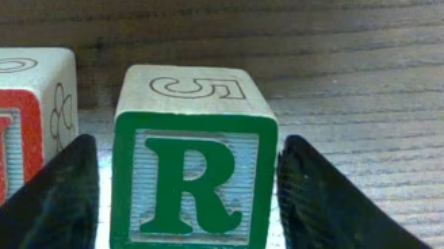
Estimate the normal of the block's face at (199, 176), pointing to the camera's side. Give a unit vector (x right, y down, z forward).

(0.11, 0.37, -0.92)

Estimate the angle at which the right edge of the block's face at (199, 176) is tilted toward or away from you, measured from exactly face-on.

4 degrees away from me

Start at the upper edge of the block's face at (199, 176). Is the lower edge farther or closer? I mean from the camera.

farther

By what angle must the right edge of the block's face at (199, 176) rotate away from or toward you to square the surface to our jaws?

turn it 1 degree toward me

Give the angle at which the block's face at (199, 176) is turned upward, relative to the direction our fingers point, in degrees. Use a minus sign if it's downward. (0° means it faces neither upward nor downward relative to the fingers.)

20

